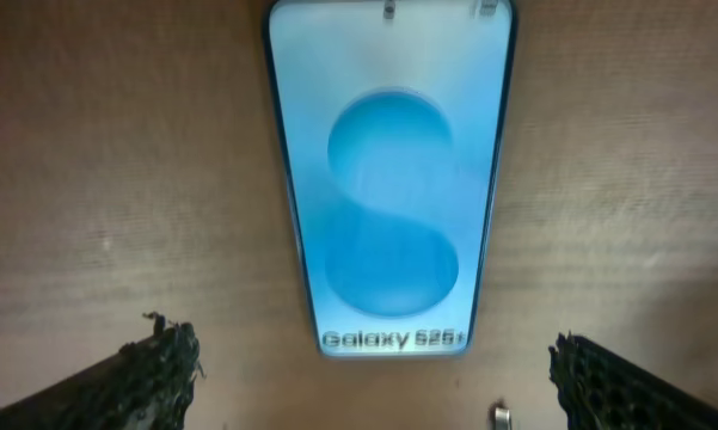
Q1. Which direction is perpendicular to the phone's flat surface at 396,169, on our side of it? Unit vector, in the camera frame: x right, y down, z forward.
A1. [-0.04, 0.52, -0.85]

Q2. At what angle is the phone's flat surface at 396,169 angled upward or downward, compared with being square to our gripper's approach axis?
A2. 6° down.

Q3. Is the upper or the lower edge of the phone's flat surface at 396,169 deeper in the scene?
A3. Lower.

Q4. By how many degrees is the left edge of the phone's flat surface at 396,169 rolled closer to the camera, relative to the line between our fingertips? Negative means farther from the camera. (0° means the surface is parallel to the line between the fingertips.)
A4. 1

